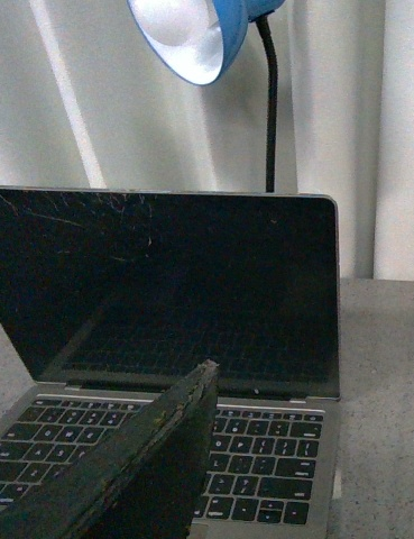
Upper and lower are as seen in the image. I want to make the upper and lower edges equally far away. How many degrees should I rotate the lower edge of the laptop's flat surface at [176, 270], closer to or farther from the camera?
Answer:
Turn it closer to the camera by 38°.
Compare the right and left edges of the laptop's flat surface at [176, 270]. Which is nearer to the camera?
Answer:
Right.
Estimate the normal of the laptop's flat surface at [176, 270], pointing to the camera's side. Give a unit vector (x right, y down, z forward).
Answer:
x=-0.31, y=0.58, z=-0.76
